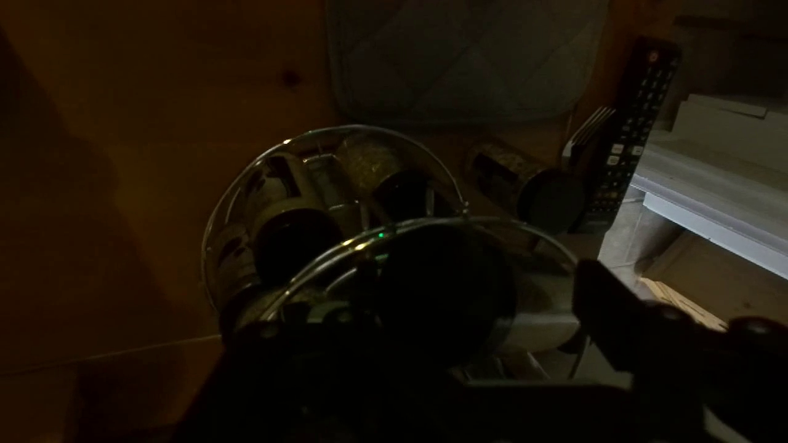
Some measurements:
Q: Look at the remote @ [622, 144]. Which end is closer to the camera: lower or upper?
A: upper
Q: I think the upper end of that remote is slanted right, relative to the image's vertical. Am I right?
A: yes
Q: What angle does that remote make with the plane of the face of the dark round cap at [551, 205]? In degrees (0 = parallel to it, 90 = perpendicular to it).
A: 6°
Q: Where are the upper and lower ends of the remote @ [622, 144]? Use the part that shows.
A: [659, 39] and [588, 237]
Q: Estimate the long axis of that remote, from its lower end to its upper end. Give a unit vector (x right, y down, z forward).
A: [0.14, -0.90, -0.41]
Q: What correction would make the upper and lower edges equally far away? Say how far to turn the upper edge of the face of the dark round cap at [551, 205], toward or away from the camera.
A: turn it away from the camera by 21°
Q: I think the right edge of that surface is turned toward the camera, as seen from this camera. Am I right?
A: no
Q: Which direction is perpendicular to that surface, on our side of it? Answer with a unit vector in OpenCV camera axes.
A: [0.25, 0.34, -0.91]
